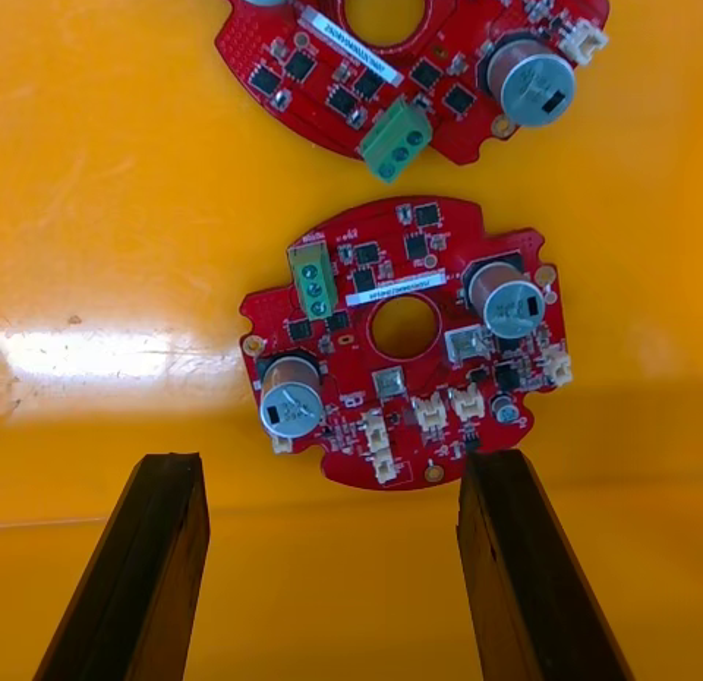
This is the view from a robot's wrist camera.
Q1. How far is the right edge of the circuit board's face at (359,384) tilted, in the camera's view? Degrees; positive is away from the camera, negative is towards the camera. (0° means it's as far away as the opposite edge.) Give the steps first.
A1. Normal (right, down, forward): x=0.08, y=0.46, z=-0.89
Result: 6

